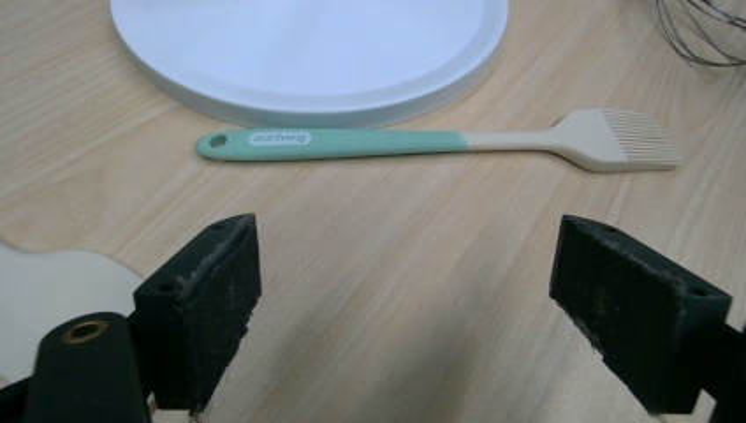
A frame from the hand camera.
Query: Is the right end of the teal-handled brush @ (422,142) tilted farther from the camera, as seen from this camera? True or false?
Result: true
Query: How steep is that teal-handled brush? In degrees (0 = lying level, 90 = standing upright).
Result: 0 deg
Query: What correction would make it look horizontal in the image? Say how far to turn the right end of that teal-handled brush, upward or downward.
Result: turn it downward by 1 deg
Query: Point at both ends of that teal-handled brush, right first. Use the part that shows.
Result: (683,136) and (197,148)
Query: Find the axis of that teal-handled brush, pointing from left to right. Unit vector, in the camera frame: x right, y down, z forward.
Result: x=0.99, y=-0.04, z=0.10
